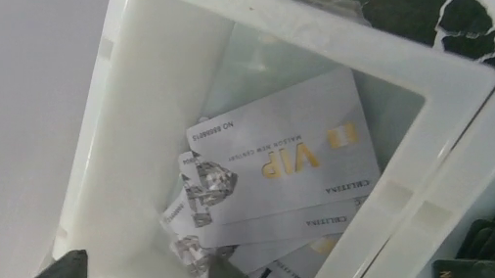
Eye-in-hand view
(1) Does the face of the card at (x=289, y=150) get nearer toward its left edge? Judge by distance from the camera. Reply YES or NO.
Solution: NO
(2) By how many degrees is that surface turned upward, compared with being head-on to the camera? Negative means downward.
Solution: -6
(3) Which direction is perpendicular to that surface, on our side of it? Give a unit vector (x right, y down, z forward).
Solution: (-0.43, 0.07, -0.90)
